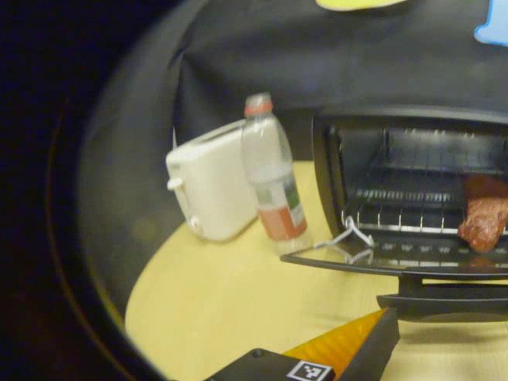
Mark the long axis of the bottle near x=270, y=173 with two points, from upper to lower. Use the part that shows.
x=258, y=93 and x=297, y=251
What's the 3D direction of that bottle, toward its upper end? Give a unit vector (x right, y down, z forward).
(-0.30, -0.92, -0.25)
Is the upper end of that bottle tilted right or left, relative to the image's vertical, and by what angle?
left by 14 degrees
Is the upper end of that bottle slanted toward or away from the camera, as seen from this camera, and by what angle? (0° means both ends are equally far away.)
toward by 13 degrees
